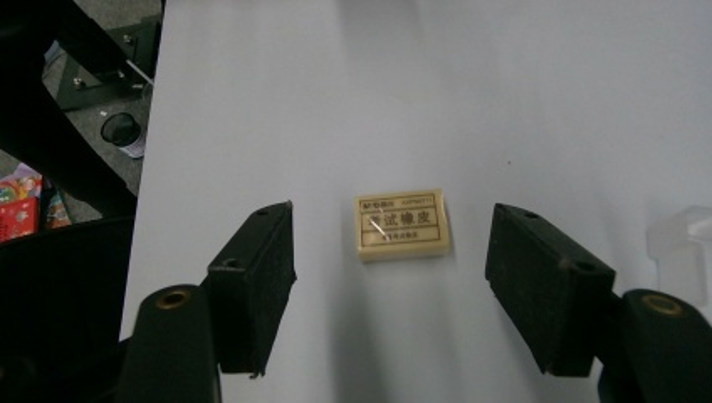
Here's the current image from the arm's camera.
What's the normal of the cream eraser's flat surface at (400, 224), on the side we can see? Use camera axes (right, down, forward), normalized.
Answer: x=-0.12, y=-0.35, z=-0.93
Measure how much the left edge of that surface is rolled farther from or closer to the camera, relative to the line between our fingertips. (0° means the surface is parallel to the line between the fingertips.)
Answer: farther from the camera by 8 degrees
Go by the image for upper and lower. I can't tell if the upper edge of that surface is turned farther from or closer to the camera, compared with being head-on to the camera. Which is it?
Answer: farther from the camera
